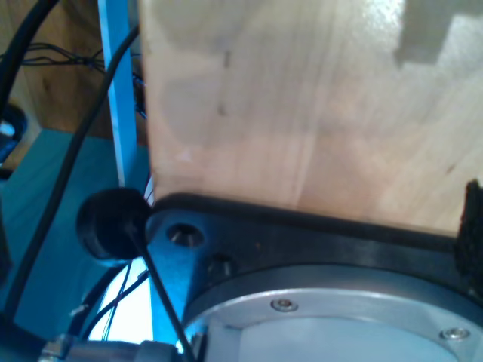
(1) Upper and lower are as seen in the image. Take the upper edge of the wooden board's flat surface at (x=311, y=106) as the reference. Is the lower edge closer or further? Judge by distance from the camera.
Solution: further
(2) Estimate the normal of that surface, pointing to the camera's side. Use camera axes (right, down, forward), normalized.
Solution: (-0.11, 0.70, -0.71)
